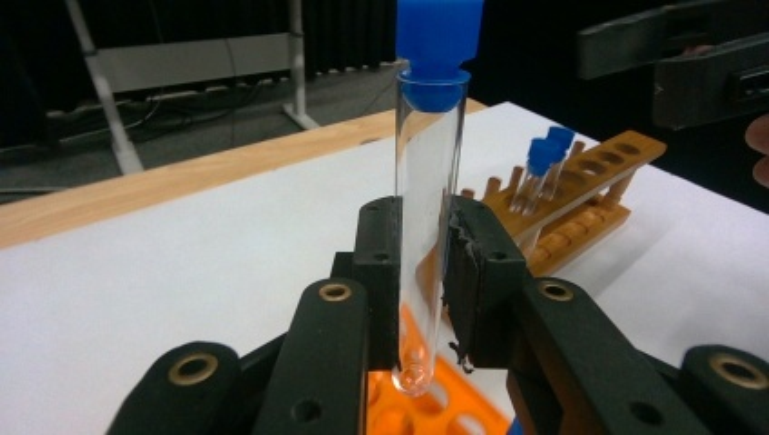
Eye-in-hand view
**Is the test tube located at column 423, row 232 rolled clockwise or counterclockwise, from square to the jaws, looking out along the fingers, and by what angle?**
0 degrees

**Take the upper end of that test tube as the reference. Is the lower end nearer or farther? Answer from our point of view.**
Farther

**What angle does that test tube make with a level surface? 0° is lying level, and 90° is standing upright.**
80 degrees

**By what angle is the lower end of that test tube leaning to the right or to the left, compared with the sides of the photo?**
3 degrees left

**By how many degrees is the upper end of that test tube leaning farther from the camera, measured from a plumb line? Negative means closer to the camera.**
8

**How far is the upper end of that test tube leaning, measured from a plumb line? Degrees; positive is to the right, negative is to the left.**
-7

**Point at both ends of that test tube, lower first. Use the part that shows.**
column 415, row 396 and column 430, row 71

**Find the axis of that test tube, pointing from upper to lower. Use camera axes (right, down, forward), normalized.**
(0.01, 0.87, 0.49)

